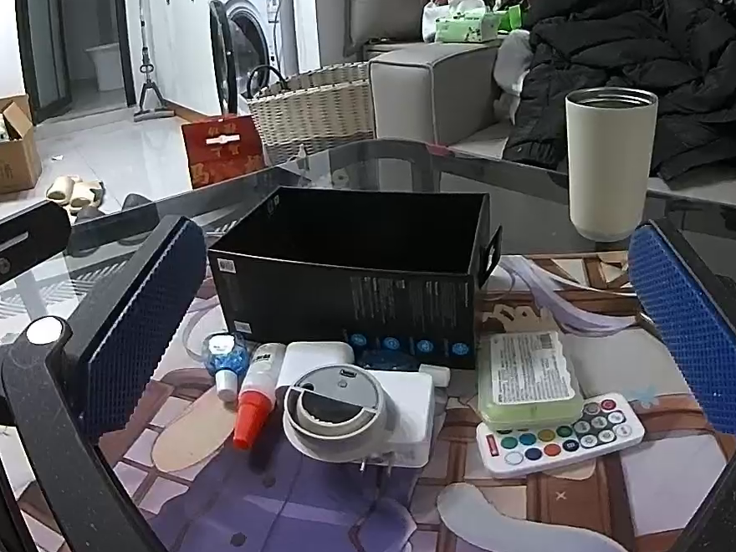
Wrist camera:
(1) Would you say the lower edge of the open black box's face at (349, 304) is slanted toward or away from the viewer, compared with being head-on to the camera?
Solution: Away
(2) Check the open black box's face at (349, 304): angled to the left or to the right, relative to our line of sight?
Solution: Left
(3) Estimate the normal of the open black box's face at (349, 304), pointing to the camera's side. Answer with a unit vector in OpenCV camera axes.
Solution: (-0.25, 0.52, -0.82)
